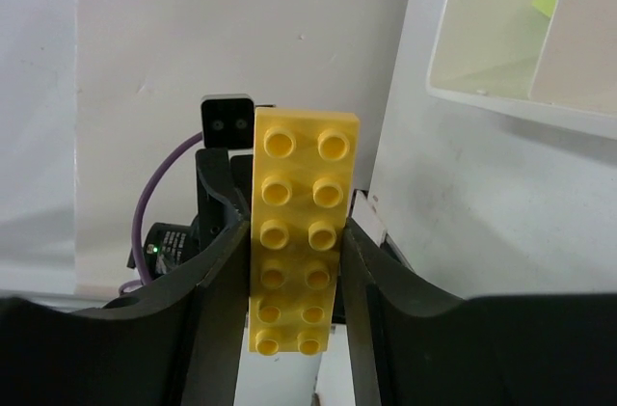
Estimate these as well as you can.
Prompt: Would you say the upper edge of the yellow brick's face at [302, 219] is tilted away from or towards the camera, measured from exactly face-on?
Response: Towards.

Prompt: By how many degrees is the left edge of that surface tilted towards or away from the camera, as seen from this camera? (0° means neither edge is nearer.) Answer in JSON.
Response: {"direction": "none", "degrees": 0}

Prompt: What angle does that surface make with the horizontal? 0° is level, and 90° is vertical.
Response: 86°.

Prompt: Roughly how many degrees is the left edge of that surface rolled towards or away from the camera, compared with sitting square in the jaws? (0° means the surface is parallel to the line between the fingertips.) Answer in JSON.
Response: {"direction": "towards", "degrees": 1}

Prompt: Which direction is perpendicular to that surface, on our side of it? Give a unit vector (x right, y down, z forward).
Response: (0.02, 0.41, -0.91)

